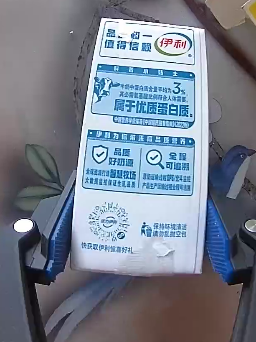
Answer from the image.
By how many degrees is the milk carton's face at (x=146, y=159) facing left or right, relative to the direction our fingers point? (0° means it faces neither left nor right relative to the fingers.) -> Right by 3 degrees
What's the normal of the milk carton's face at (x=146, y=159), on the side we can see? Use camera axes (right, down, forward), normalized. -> (0.02, -0.09, -1.00)
